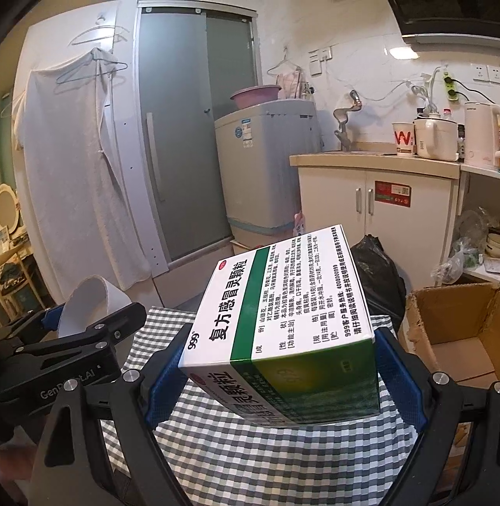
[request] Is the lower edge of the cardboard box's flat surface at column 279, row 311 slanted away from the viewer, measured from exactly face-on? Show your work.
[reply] Normal (right, down, forward): [-0.40, -0.78, -0.48]
Result: no
